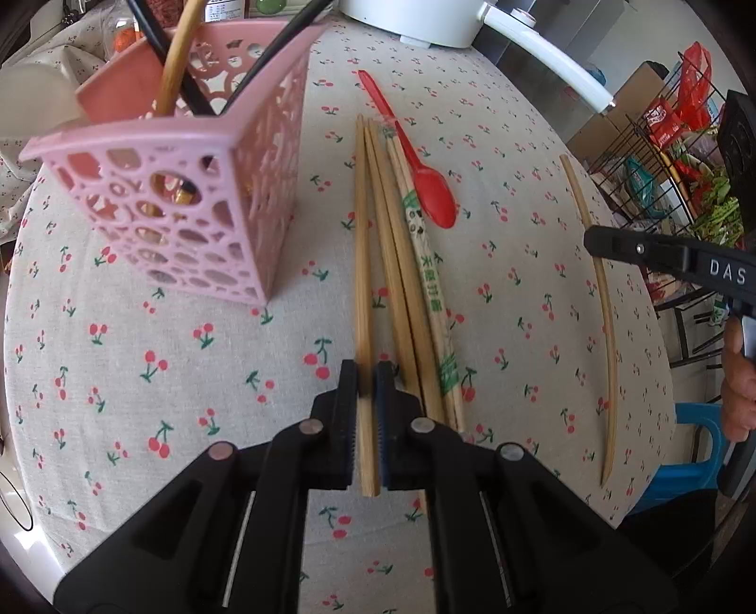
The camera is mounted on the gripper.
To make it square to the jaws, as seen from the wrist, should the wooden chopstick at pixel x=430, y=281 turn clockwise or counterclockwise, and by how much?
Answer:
turn it 10 degrees clockwise
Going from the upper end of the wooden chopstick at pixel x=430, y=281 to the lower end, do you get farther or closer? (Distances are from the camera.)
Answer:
closer
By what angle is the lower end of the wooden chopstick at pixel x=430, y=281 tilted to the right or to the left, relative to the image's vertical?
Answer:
13 degrees to the right
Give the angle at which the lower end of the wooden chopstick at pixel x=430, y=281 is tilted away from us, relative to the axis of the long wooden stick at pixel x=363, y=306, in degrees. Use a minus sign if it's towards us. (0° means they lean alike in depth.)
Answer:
4
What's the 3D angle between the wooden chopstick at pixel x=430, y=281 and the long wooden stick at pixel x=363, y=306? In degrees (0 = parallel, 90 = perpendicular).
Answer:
7 degrees
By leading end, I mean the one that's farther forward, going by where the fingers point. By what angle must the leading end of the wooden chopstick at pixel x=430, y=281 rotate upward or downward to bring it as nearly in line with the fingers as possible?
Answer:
turn it 56 degrees downward
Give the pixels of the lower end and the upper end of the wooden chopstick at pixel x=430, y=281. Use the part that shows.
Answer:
x=457, y=432 and x=390, y=134
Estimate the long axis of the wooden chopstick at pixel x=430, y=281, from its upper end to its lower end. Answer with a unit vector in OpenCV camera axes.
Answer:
x=0.15, y=0.95, z=-0.27
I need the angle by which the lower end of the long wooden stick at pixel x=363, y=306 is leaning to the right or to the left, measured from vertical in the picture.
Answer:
1 degree to the right
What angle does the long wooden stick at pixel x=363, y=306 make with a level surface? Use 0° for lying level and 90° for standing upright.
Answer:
0 degrees
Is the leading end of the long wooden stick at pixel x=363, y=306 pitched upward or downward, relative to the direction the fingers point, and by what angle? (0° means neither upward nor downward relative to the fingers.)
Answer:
54 degrees upward
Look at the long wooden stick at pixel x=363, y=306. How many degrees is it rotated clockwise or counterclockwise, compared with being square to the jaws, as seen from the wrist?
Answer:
2 degrees counterclockwise
